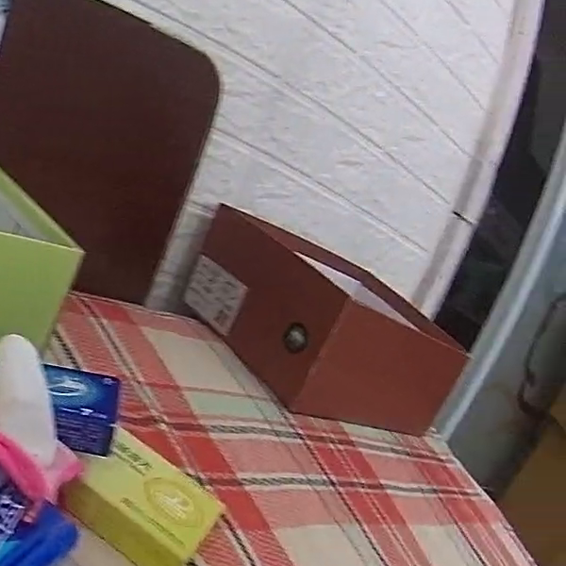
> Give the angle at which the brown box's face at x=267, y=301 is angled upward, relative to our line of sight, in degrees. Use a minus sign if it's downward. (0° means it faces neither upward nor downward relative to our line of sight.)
12
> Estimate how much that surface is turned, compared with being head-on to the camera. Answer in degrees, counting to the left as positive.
39
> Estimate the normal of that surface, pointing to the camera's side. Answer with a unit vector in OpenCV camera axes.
(-0.60, -0.18, -0.78)
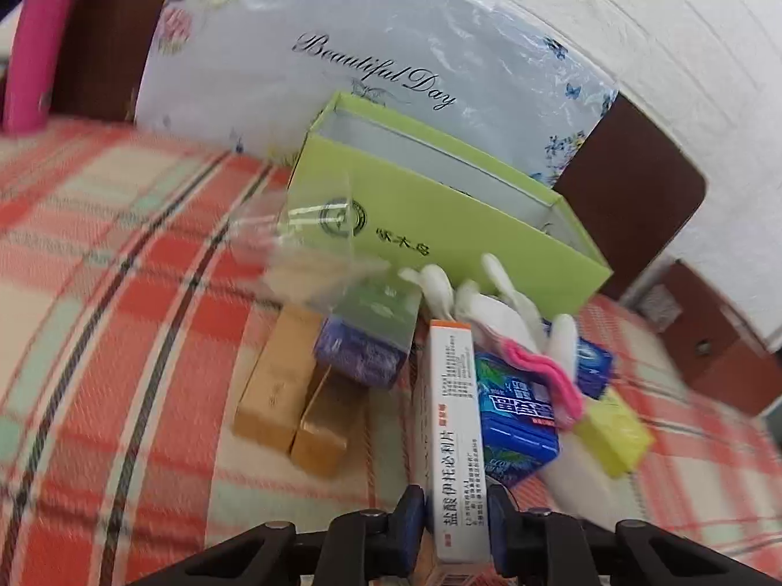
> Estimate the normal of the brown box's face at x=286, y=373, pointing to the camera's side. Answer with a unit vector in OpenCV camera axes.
(0.35, -0.75, -0.56)
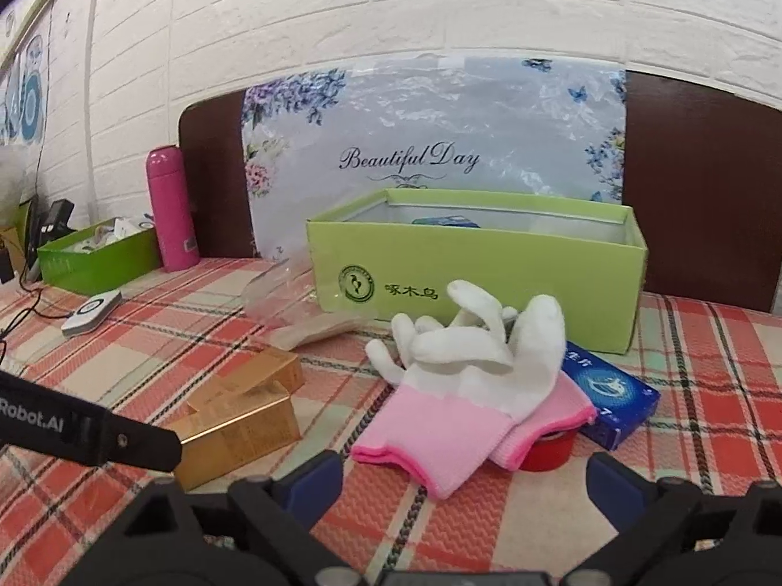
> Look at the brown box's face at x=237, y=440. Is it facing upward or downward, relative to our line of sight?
Downward.
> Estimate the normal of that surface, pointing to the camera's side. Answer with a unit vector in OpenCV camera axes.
(0.58, 0.15, -0.80)
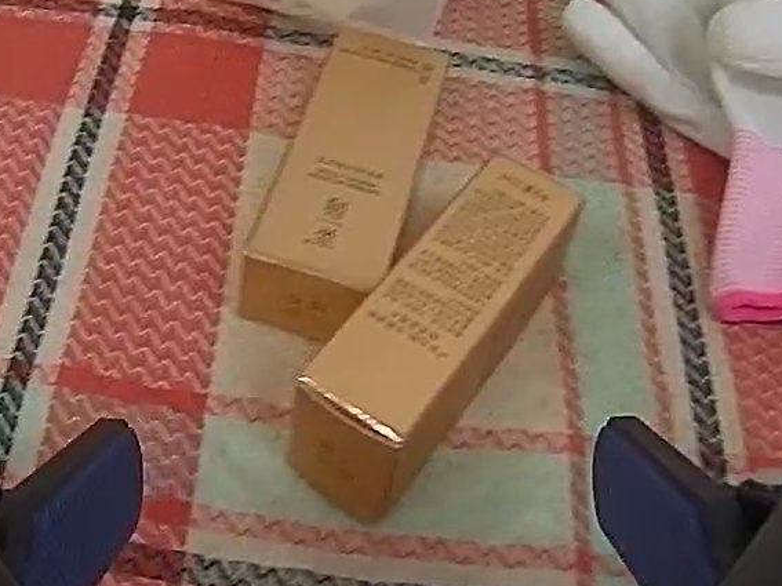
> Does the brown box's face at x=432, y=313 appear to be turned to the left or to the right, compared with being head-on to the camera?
To the right.
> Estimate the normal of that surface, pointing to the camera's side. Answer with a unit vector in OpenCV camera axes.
(0.14, -0.61, -0.78)
